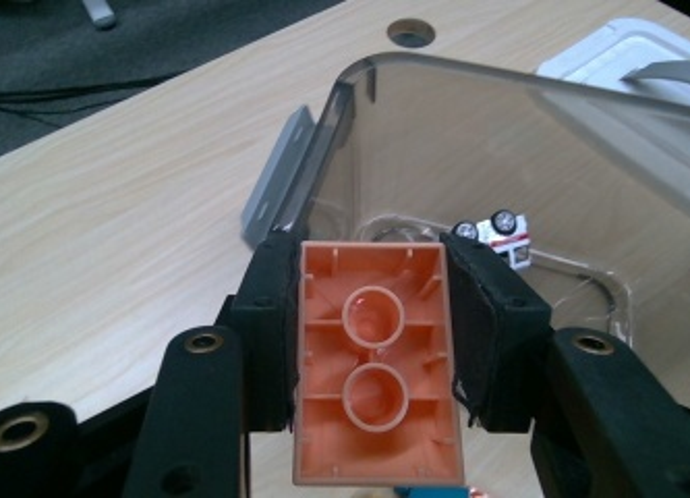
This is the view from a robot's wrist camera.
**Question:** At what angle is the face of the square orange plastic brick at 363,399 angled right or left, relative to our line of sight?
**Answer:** right by 8 degrees

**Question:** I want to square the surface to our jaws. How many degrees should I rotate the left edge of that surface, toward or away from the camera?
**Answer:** turn it away from the camera by 4 degrees

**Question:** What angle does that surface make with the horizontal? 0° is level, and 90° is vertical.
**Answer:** 8 degrees

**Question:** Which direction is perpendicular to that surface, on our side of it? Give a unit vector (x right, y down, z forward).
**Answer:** x=0.10, y=-0.40, z=-0.91

